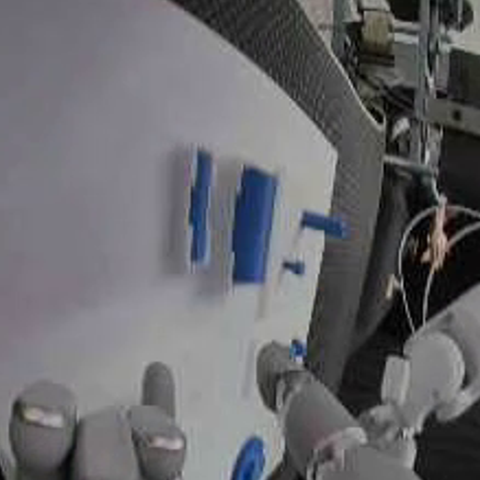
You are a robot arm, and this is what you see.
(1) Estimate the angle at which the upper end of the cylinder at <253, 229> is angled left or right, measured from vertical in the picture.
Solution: right by 6 degrees
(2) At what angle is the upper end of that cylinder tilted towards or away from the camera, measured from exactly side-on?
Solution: towards by 3 degrees
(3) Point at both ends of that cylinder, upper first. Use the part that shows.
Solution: <259, 169> and <246, 287>
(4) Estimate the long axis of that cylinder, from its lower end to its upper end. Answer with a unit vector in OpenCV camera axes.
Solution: (0.12, -0.99, -0.09)
